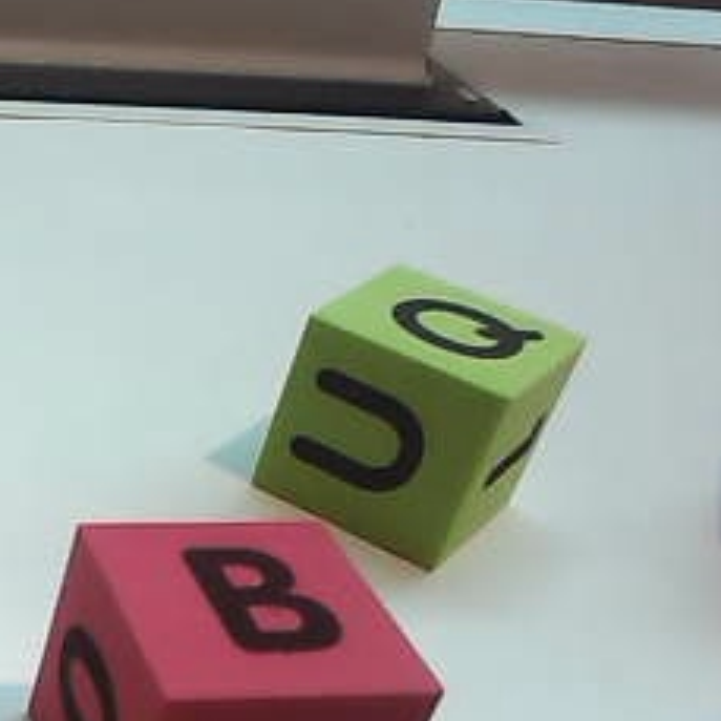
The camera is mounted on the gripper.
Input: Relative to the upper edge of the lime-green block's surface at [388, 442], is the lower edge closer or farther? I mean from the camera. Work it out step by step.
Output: Normal (right, down, forward): [-0.41, 0.26, -0.87]
Result: farther
